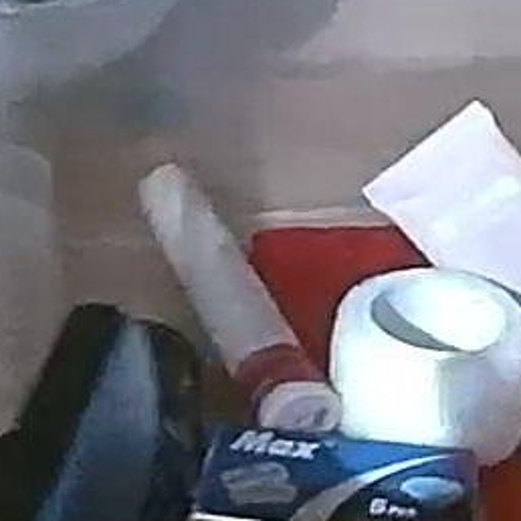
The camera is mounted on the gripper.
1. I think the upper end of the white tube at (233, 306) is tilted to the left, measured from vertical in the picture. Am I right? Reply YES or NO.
YES
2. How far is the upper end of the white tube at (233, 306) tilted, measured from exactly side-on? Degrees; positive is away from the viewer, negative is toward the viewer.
48
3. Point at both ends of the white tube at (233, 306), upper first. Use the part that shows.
(153, 168) and (315, 442)
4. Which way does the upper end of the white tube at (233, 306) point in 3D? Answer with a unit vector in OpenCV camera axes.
x=-0.36, y=-0.57, z=0.74
